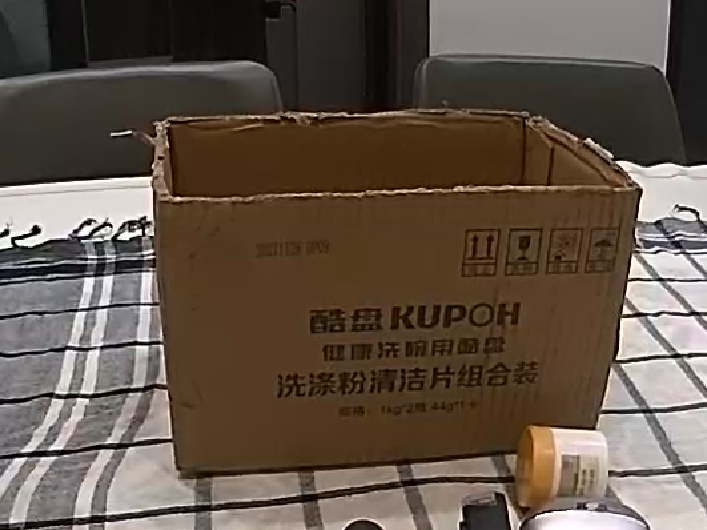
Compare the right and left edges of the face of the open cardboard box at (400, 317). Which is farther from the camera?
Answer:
Right.
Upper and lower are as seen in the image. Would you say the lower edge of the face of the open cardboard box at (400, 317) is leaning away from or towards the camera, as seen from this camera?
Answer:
Away.
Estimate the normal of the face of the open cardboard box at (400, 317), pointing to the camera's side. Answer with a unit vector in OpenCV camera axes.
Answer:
(0.17, 0.41, -0.90)
